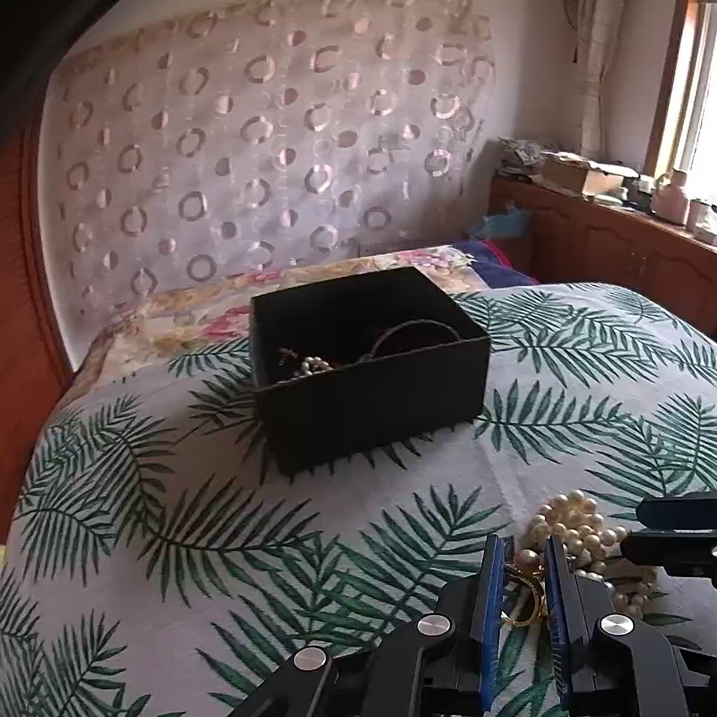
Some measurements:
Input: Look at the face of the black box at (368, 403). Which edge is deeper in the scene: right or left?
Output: Right
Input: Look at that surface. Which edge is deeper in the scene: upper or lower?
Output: Lower
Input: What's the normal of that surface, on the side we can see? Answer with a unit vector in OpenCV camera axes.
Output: x=0.25, y=0.49, z=-0.84
